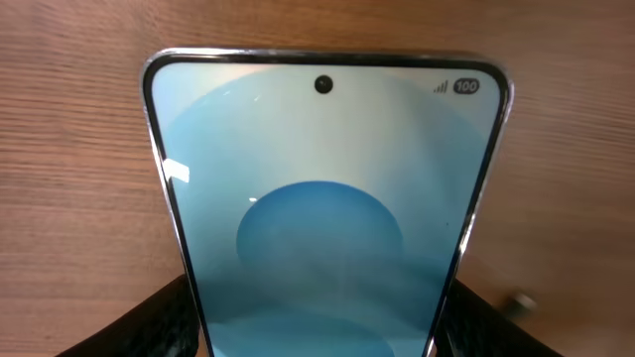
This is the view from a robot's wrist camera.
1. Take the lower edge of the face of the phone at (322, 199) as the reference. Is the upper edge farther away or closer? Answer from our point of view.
Closer.
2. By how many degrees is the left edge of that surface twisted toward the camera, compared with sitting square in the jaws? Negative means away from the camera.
0
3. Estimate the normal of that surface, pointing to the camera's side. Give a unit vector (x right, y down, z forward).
(-0.01, 0.41, -0.91)
